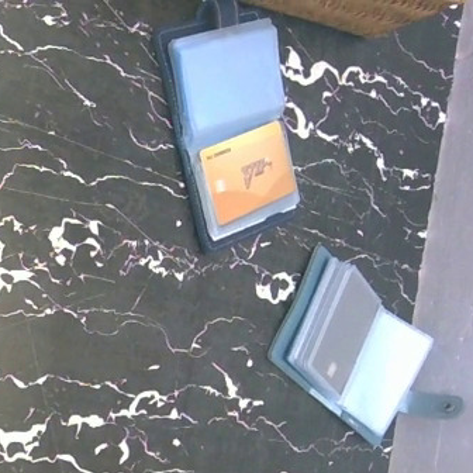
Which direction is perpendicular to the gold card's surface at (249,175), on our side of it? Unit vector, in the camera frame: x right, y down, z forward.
x=0.78, y=-0.07, z=-0.63
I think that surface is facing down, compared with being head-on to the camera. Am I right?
no
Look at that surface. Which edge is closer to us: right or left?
the left edge
